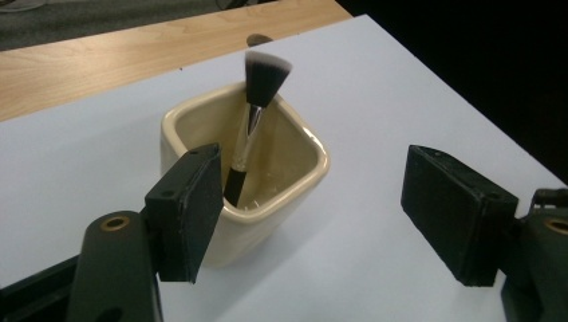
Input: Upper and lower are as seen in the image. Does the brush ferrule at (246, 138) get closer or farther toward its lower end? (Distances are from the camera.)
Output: Farther
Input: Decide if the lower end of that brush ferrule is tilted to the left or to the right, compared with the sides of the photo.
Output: Left
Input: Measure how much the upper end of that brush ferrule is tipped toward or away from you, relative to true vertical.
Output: 35 degrees away
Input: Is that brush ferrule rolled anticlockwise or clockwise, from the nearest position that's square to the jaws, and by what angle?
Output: 19 degrees clockwise
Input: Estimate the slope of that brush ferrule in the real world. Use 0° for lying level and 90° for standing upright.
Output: 55 degrees
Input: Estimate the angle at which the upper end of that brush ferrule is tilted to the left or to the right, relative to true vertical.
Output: 4 degrees left
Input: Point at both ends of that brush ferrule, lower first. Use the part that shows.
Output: (236, 170) and (256, 105)
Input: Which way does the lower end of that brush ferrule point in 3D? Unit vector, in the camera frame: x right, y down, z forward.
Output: (-0.32, 0.89, 0.33)
